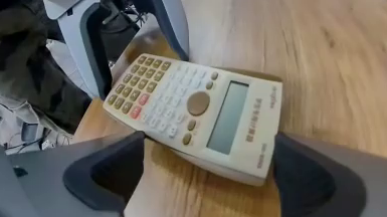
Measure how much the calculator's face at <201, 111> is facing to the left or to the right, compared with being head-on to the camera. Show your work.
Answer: Normal (right, down, forward): x=-0.22, y=-0.38, z=-0.90
Result: To the left by 11°.
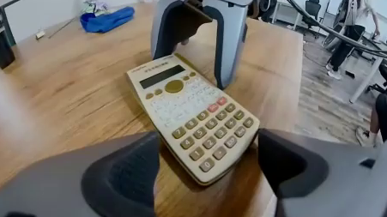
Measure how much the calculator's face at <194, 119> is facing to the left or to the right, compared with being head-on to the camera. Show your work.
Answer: Normal (right, down, forward): x=-0.03, y=-0.54, z=-0.84
Result: To the left by 2°.
